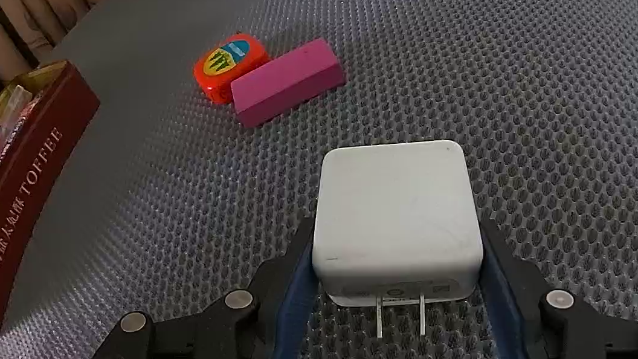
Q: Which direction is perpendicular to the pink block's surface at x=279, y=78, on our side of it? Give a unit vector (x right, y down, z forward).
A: x=-0.31, y=-0.46, z=-0.83
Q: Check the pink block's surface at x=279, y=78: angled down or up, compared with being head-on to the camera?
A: Up
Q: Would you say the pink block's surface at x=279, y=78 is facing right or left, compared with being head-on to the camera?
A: Left
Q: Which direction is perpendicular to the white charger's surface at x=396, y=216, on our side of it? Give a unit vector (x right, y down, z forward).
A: x=-0.26, y=-0.56, z=-0.79
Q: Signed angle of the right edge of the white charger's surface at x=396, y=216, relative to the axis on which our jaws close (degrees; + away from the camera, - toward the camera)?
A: -6
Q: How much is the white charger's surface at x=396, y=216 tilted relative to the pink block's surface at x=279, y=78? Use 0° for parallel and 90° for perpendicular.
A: 7°
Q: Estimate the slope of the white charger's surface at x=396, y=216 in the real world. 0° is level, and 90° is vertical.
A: 5°
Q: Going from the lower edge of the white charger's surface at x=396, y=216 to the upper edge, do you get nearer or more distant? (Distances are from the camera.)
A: More distant
